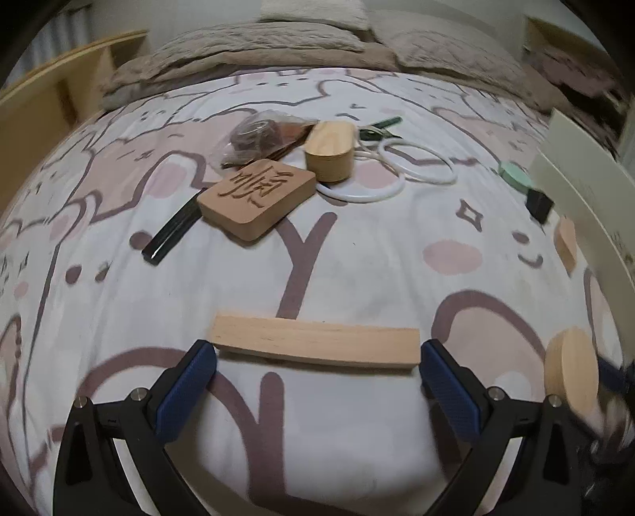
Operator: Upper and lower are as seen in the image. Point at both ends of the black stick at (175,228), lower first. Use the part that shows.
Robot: (147,263) and (206,195)
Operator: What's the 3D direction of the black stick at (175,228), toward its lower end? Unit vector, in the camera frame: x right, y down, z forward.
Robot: [-0.39, 0.73, -0.56]
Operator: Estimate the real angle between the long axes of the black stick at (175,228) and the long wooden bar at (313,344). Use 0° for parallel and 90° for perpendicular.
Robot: 74°
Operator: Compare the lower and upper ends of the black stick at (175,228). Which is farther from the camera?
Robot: upper
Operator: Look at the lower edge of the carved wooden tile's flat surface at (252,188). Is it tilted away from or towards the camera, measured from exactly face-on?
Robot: towards
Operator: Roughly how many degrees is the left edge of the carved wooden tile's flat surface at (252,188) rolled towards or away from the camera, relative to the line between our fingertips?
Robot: away by 2°
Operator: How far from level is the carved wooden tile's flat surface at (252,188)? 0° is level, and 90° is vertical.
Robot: 5°
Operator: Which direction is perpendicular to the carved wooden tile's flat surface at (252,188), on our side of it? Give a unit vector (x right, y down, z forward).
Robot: [-0.02, -0.67, -0.75]
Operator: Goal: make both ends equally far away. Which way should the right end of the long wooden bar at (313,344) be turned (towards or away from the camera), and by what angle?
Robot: turn it away from the camera by 6°
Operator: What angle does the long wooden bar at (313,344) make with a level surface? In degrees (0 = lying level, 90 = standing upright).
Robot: 2°
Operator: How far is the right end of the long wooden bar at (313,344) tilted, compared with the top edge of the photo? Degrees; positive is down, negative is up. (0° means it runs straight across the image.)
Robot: 6
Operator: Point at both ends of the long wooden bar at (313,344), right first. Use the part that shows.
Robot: (420,351) and (208,328)
